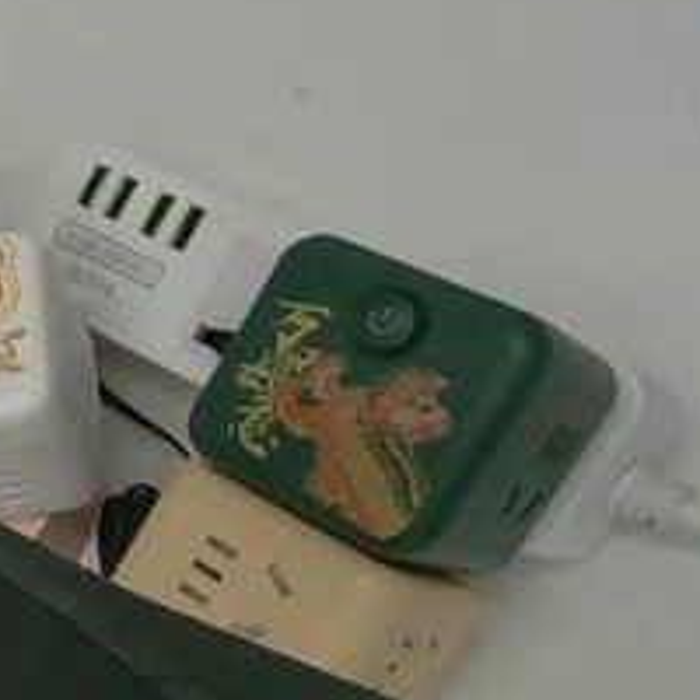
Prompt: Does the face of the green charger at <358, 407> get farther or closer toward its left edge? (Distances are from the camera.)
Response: Farther.

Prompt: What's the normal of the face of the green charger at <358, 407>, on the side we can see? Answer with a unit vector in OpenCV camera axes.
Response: x=-0.33, y=-0.19, z=-0.93

